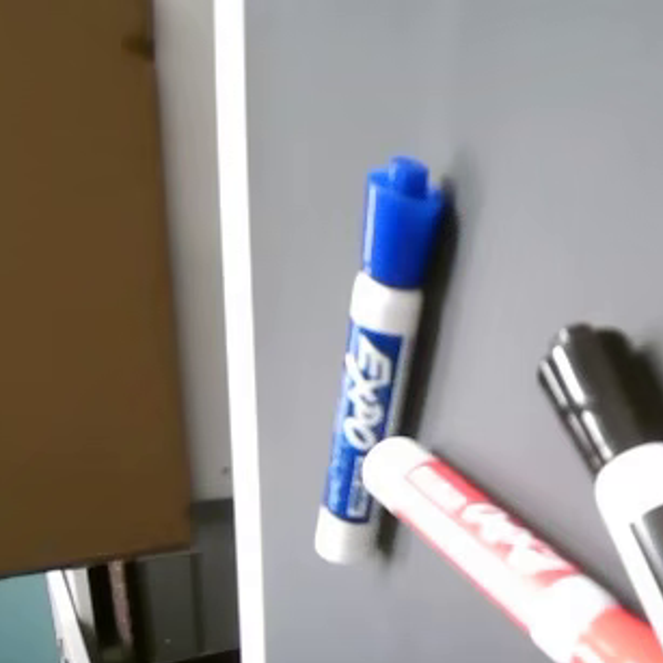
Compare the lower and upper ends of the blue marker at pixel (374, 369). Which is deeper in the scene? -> the lower end
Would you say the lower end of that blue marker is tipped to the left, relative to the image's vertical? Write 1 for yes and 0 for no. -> 1
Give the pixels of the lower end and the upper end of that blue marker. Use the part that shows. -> (334, 562) and (417, 160)
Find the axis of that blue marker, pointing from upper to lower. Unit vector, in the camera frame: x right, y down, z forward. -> (-0.17, 0.86, 0.47)
